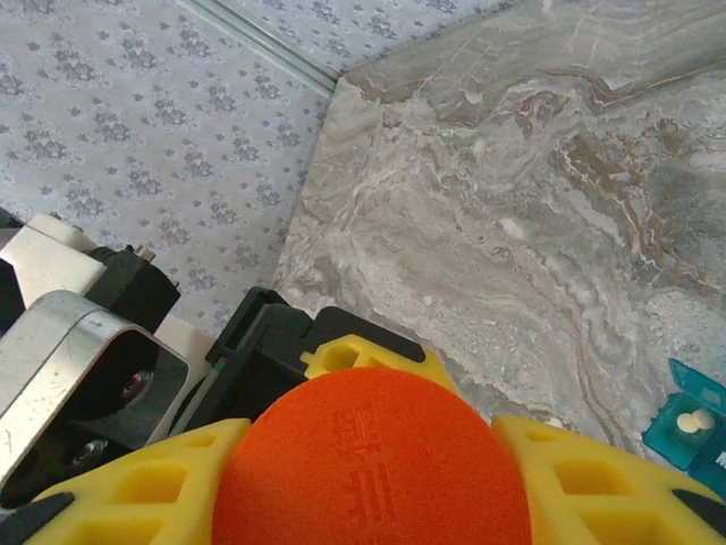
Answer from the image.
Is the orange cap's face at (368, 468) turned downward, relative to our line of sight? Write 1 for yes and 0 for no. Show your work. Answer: Normal (right, down, forward): [-0.01, -0.59, -0.81]
Result: 0
